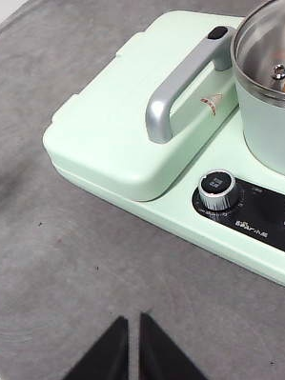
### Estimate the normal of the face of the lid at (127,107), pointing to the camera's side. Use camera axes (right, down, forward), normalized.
[-0.30, -0.62, -0.73]

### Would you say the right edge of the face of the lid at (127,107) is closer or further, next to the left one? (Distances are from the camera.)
Closer.

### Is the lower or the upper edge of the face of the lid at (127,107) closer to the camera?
Lower.

